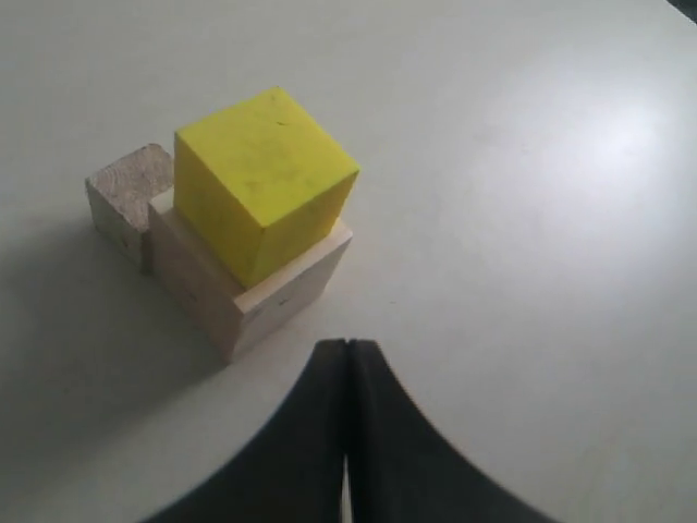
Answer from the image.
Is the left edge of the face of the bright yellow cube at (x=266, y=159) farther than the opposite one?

No

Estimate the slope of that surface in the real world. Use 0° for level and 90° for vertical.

0°

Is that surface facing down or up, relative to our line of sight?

Up

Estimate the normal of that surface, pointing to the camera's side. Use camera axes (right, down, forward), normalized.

[0.27, -0.46, -0.85]

